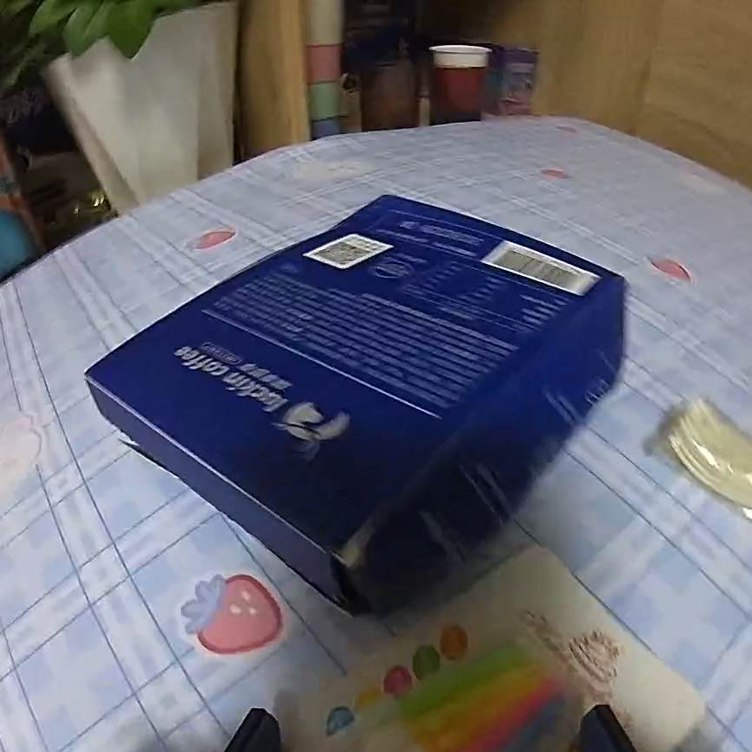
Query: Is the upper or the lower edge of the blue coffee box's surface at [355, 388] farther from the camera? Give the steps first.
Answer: Normal (right, down, forward): [-0.02, -0.79, -0.61]
Result: the upper edge
